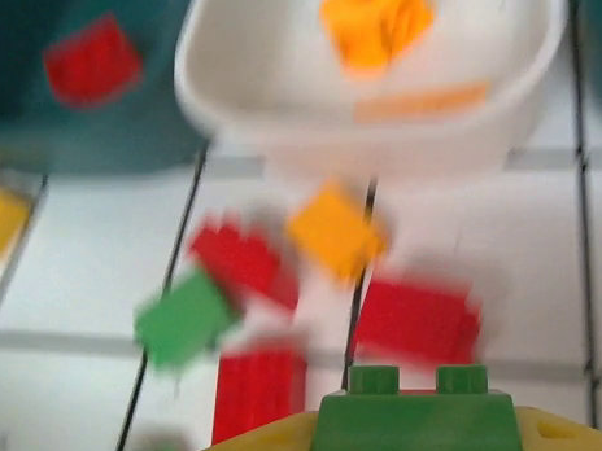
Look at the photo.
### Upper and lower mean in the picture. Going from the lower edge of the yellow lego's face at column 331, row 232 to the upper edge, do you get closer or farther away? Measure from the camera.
Farther away.

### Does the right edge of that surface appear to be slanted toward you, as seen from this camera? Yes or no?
Yes.

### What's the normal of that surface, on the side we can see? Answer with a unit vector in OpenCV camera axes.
(-0.35, -0.42, -0.84)

